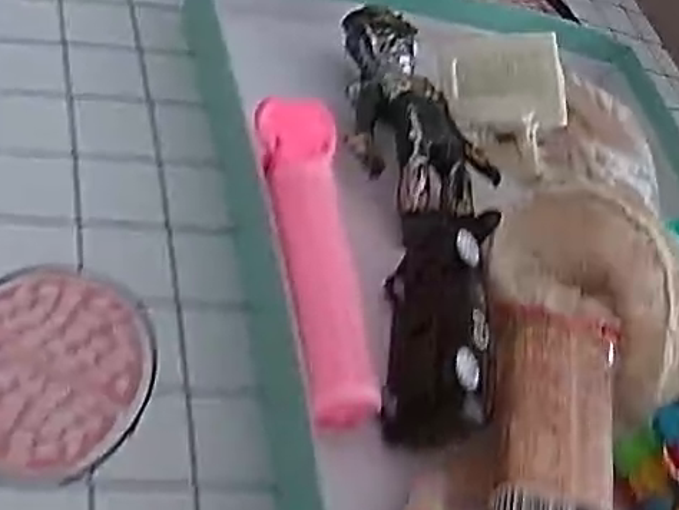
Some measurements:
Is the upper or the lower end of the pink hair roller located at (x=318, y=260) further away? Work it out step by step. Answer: Ends: lower (x=344, y=427); upper (x=282, y=95)
Axis, upper to lower (right, down, forward): x=0.16, y=0.83, z=-0.54
Result: Upper.
